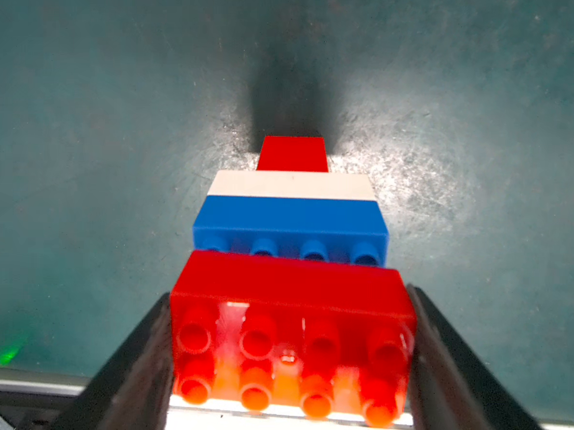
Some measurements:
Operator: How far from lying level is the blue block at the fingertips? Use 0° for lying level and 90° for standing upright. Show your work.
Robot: Ends: right (388,238); left (194,218)
Axis, left to right (right, down, forward): [0.99, 0.09, -0.06]
Up: [-0.06, 0.55, -0.83]
Result: 2°
